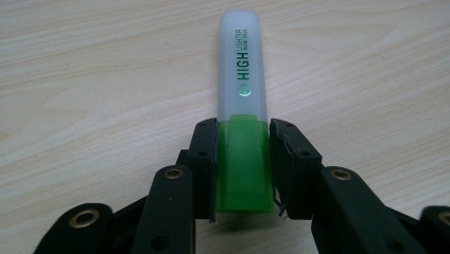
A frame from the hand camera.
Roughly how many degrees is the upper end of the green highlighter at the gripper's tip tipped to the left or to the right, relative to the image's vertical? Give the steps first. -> Ends: upper (241, 10); lower (246, 212)
Result: To the left by 1°.
